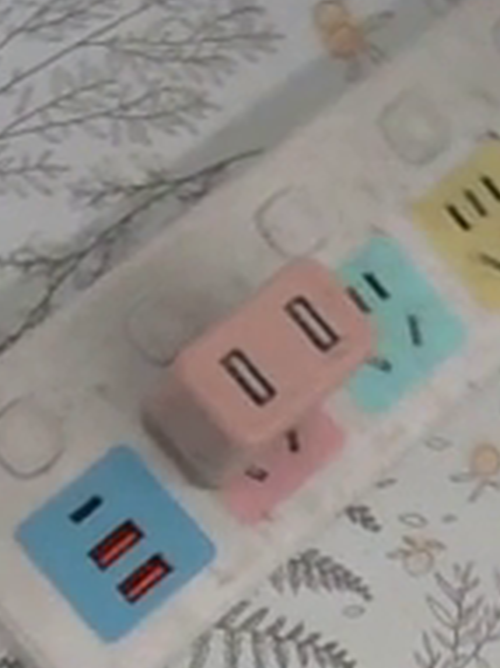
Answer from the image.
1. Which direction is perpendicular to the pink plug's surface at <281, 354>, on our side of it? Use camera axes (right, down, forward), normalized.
[0.23, -0.29, -0.93]
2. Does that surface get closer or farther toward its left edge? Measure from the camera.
closer
